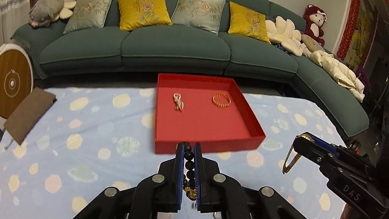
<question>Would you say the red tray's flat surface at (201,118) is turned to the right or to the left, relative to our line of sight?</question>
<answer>to the right</answer>
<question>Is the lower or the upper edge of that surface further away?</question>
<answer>the upper edge</answer>
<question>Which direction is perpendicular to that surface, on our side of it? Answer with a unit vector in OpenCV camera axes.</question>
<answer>x=0.17, y=-0.73, z=-0.66</answer>
